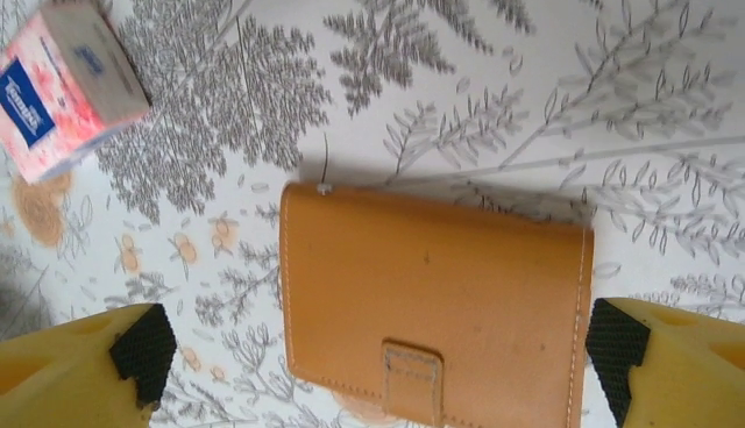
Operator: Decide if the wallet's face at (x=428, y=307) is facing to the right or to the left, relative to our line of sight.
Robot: To the left.
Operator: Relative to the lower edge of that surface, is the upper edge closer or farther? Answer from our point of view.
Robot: Closer.
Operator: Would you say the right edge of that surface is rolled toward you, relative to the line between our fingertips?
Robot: Yes.
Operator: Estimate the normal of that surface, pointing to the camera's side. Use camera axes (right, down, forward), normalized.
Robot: x=-0.42, y=0.33, z=-0.85
